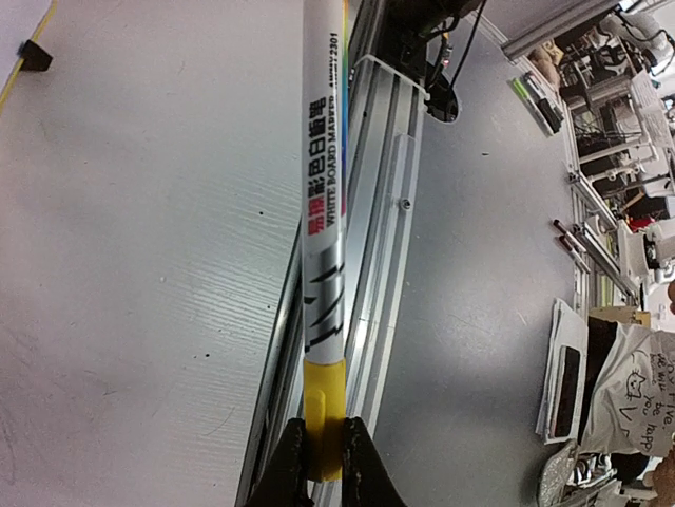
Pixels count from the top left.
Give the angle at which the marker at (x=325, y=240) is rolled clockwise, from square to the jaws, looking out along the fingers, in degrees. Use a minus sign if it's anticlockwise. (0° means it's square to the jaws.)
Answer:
1
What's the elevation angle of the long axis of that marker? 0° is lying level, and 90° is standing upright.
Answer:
16 degrees
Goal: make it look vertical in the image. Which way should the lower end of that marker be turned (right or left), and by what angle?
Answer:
0 degrees
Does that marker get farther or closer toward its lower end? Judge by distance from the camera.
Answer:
farther
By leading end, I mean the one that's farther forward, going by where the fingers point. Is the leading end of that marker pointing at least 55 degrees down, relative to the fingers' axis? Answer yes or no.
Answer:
no
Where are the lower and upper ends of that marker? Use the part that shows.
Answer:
(x=323, y=481) and (x=327, y=0)
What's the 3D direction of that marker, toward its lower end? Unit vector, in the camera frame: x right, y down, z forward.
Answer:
[-0.01, 0.99, 0.13]
